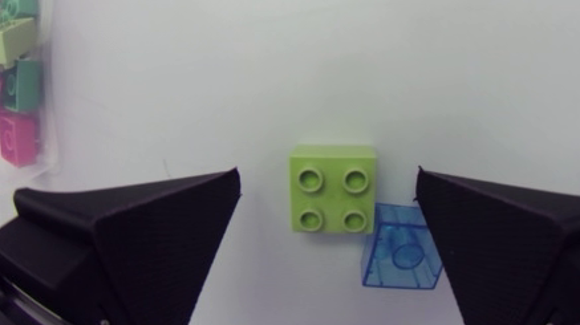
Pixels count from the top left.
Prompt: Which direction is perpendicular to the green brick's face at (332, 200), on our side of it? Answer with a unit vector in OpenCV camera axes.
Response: x=-0.21, y=0.29, z=-0.93

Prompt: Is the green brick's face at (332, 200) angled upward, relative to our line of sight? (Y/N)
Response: N

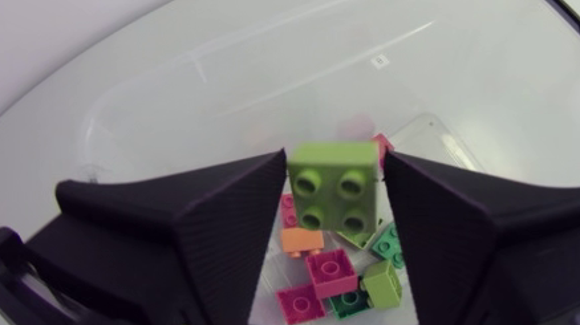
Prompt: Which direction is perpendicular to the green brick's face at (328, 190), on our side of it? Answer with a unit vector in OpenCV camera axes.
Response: x=-0.21, y=0.47, z=-0.86

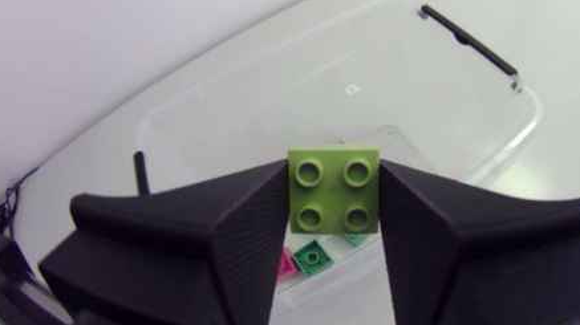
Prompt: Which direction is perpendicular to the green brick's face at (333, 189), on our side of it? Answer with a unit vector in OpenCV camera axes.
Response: x=-0.14, y=0.19, z=-0.97

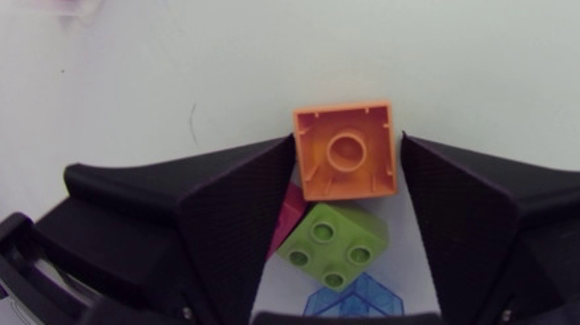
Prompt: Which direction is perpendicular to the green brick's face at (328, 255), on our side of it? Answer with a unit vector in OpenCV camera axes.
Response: x=-0.29, y=0.27, z=-0.92

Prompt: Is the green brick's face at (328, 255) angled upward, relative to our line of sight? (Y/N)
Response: N

